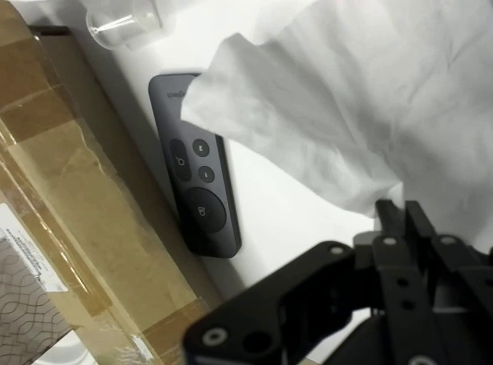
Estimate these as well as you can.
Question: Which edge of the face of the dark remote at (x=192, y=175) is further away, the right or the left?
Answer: Left

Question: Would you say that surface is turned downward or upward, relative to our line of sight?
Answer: Down

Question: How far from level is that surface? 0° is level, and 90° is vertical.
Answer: 1 degree

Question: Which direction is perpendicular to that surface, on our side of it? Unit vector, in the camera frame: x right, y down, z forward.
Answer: [-0.44, 0.37, -0.82]

